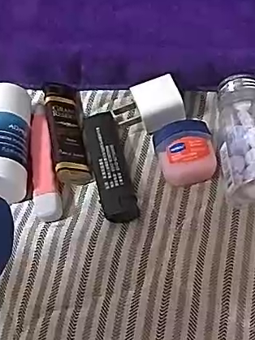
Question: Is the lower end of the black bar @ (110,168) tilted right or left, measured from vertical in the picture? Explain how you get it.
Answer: Ends: lower (125,223); upper (98,113)
Result: Right.

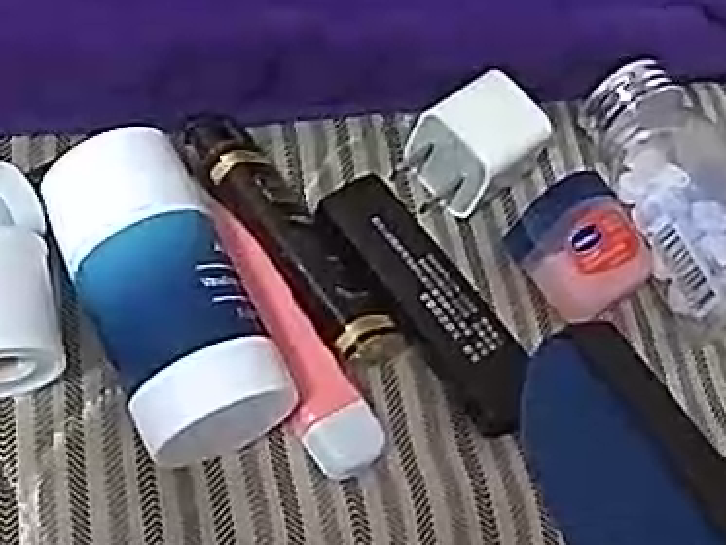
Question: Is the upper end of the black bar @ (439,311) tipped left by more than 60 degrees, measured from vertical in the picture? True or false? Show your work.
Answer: Ends: upper (343,180); lower (534,442)
Result: False.

